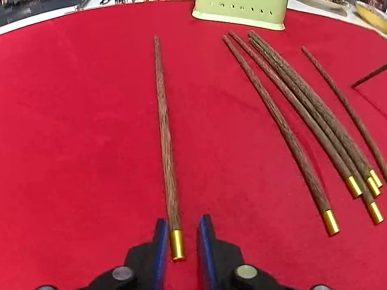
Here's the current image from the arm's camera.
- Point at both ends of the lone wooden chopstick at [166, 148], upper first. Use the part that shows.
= [156, 36] and [178, 261]
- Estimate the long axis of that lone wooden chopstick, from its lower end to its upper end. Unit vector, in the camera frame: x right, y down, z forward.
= [-0.14, -0.75, 0.64]
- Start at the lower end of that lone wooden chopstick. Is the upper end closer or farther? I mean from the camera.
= Farther.
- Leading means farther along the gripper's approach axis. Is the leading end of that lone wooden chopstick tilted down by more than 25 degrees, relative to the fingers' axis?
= No.
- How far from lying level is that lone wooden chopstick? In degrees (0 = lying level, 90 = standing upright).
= 0 degrees.
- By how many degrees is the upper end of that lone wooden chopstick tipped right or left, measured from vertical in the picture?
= 6 degrees left.
